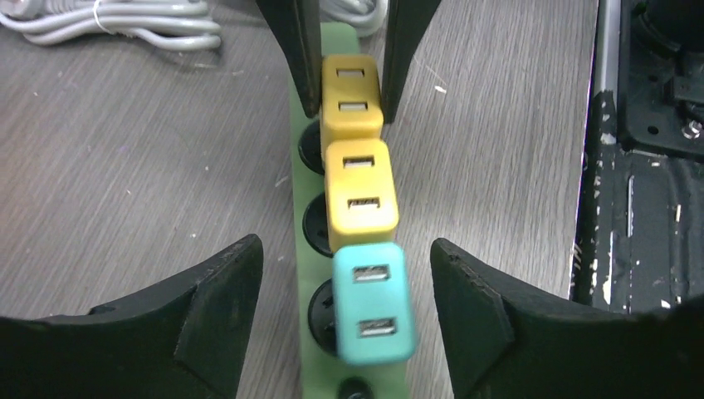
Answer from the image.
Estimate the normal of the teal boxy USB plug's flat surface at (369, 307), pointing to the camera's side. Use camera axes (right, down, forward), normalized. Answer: x=0.07, y=-0.34, z=-0.94
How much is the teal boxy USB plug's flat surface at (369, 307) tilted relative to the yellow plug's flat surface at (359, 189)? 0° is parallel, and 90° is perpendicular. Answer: 6°.
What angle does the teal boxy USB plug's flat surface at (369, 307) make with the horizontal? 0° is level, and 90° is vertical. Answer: 7°.
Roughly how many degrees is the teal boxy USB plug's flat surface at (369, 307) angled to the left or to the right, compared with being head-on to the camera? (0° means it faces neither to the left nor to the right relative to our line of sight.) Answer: Right by 7°.
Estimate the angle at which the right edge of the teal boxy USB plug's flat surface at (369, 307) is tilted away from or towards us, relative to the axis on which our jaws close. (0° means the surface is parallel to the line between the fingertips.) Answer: Away by 4°.
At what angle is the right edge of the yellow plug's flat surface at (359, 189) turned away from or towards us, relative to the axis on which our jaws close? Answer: Away by 2°.
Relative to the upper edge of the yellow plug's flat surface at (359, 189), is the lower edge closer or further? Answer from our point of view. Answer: Closer.
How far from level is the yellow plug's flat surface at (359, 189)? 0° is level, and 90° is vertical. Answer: 6°.
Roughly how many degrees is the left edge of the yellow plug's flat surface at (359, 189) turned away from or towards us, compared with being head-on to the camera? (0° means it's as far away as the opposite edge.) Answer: Towards by 4°.
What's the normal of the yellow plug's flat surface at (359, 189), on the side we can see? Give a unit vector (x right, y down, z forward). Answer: x=0.04, y=-0.43, z=-0.90
